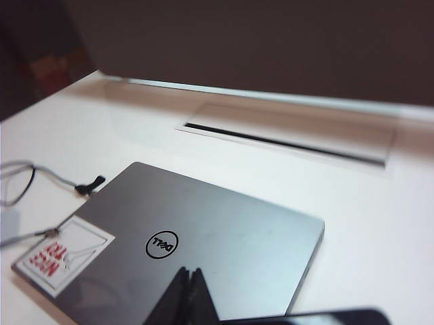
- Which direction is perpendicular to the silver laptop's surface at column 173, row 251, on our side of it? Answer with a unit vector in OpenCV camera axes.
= x=-0.17, y=-0.77, z=-0.61
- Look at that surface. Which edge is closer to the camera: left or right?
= Right
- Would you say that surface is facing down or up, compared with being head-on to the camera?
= Up
